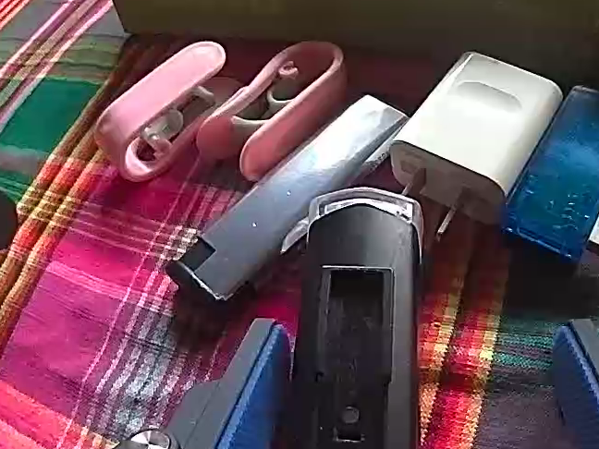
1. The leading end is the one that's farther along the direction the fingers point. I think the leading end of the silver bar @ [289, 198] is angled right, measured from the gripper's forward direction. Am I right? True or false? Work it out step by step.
Ends: right [396, 103]; left [185, 296]
Axis, left to right (right, down, forward): [0.70, -0.65, 0.30]
Fingers: [0.19, -0.32, 0.93]
Result: true
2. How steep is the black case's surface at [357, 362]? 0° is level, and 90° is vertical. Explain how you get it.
Normal (right, down, forward): [-0.15, -0.51, -0.85]
Up: [-0.20, -0.57, -0.80]
Result: 6 degrees
